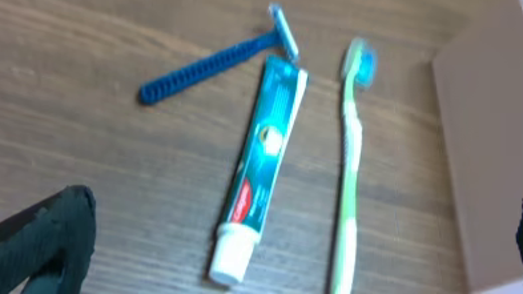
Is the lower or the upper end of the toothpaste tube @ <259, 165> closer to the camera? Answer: Lower
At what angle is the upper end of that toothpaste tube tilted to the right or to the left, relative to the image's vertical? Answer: 17 deg right
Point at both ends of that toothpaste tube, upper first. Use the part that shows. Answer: <290, 61> and <224, 284>
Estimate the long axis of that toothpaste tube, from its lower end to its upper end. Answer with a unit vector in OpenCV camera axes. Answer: x=0.24, y=-0.80, z=0.55
